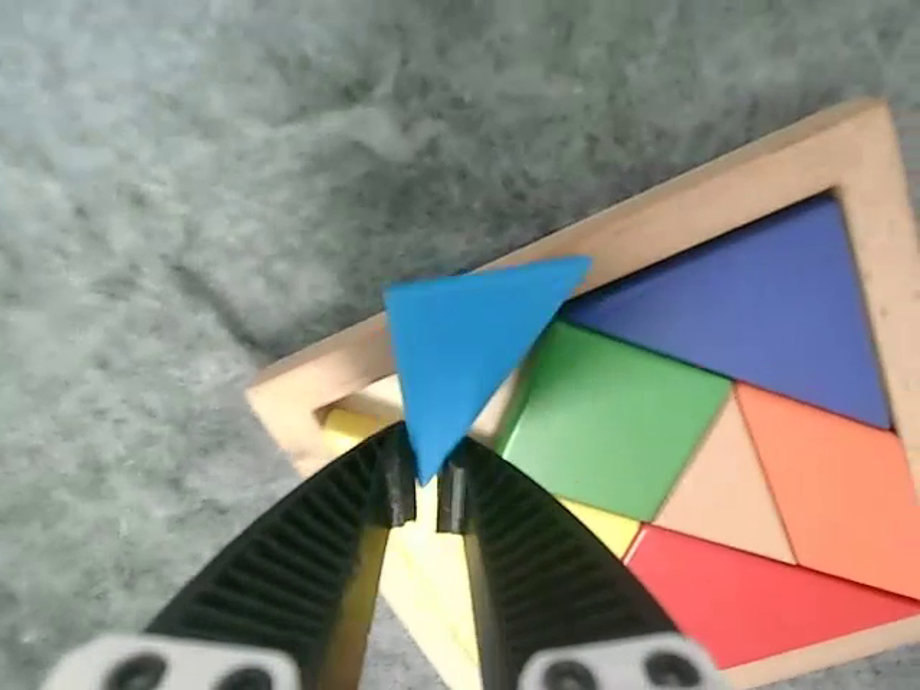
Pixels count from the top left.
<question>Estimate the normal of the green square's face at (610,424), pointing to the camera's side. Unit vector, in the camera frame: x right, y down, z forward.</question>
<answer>[-0.04, 0.44, -0.90]</answer>
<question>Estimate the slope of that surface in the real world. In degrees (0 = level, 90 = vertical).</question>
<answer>2 degrees</answer>
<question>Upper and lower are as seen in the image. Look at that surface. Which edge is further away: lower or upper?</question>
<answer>lower</answer>
